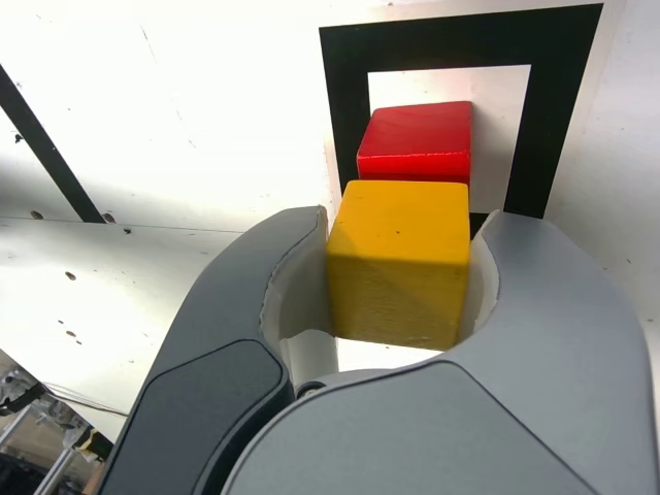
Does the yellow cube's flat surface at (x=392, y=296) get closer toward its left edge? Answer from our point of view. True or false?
False
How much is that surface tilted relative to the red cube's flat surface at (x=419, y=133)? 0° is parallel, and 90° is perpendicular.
79 degrees
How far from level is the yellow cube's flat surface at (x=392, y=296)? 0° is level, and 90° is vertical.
12 degrees
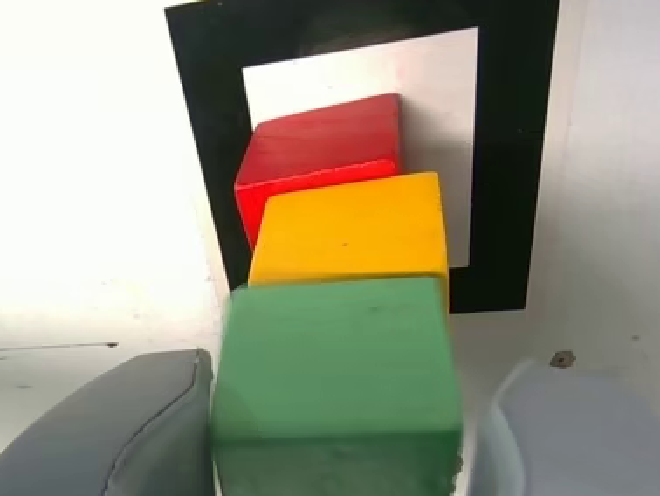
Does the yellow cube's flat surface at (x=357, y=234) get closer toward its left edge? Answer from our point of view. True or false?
False
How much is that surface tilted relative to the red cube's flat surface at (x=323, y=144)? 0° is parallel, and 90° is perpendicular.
2 degrees
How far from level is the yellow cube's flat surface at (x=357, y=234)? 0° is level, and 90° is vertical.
88 degrees
